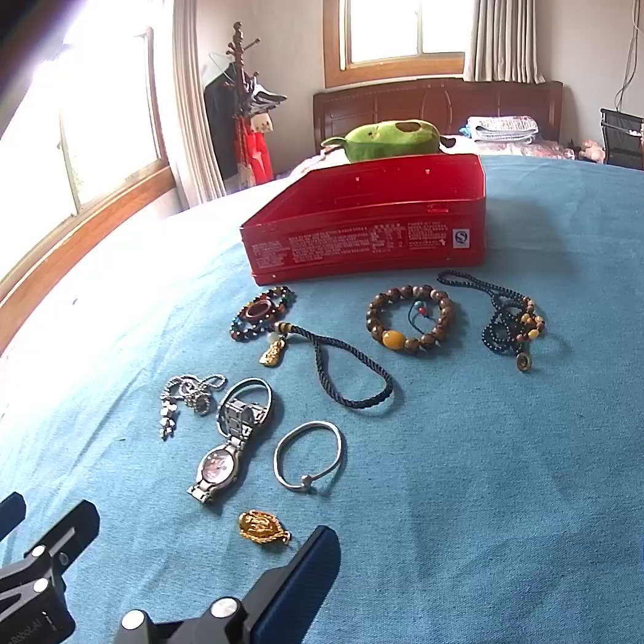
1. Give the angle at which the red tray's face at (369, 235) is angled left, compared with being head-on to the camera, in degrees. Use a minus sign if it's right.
12
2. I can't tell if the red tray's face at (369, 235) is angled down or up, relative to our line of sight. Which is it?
down
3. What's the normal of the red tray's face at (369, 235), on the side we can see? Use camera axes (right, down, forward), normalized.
x=-0.26, y=0.58, z=-0.77
